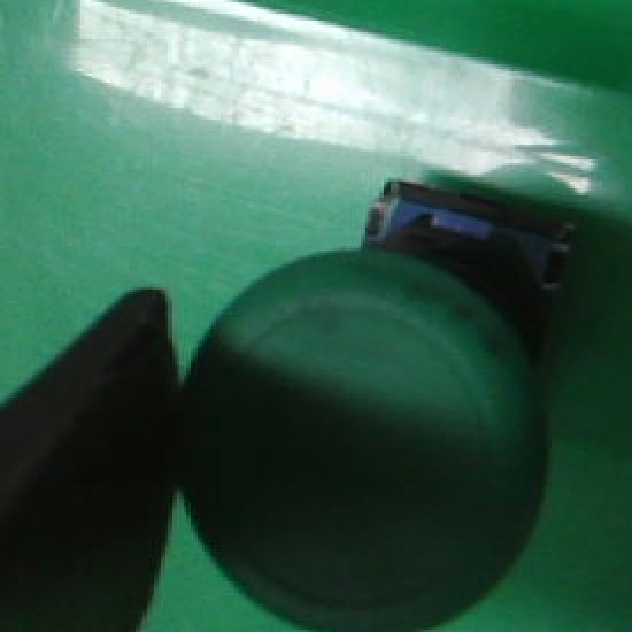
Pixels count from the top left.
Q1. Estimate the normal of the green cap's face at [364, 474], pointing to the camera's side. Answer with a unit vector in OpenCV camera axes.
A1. [-0.23, 0.11, -0.97]

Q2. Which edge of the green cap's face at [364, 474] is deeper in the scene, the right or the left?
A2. left

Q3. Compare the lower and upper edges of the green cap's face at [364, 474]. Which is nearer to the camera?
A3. upper

